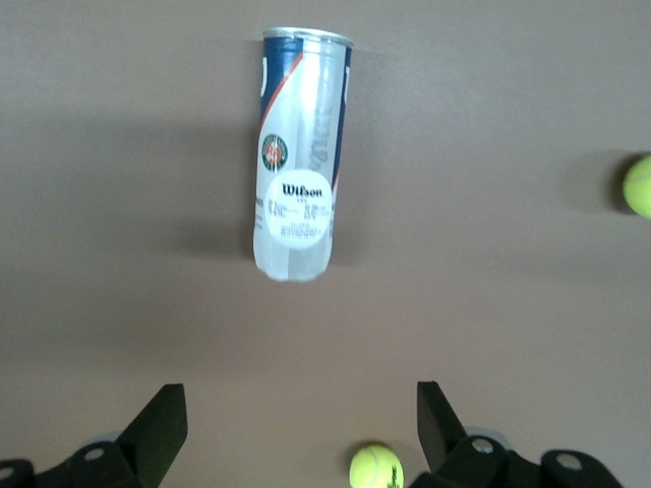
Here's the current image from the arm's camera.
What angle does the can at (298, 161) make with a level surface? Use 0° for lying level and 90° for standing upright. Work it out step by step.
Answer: Ends: lower (289, 280); upper (307, 28)
Axis, upper to lower (right, down, forward): [-0.09, 0.94, 0.33]
Up: [0.01, 0.32, -0.95]
Result: 1 degree
